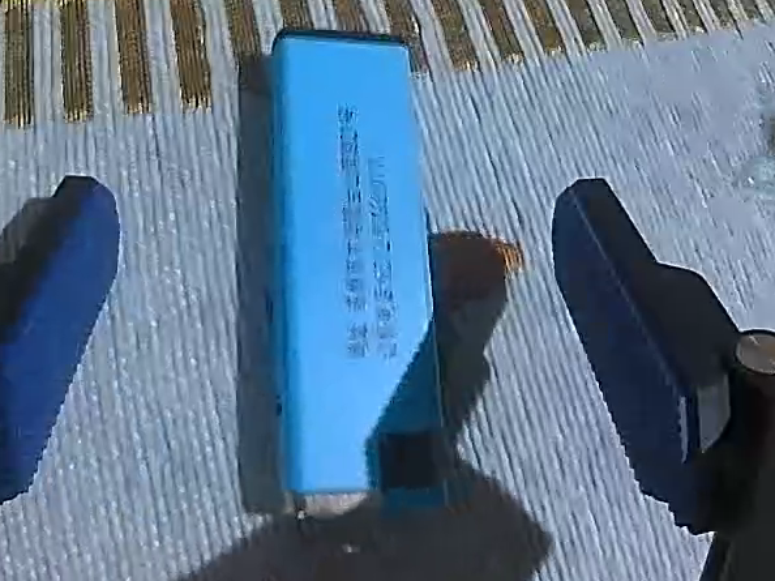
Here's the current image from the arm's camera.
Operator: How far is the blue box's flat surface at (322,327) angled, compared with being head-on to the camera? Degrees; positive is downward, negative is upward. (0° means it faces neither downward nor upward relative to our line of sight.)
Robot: -7
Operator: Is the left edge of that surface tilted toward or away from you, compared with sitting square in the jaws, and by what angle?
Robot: toward by 14 degrees
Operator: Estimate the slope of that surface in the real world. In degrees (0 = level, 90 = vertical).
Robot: 6 degrees
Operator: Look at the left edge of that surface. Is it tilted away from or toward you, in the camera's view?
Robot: toward
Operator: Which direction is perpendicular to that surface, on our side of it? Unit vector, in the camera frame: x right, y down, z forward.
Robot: [0.33, -0.17, -0.93]
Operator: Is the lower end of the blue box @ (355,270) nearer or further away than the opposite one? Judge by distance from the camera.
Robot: nearer
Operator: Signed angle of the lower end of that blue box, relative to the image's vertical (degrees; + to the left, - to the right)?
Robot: -5
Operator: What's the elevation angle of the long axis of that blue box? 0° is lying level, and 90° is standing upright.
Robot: 5 degrees
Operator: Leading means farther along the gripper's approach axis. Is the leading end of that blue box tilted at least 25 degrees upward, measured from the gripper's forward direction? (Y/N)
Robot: Y
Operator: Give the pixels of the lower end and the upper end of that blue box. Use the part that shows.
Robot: (374,511) and (335,26)
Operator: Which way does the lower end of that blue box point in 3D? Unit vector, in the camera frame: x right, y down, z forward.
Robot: [0.09, 0.99, -0.14]
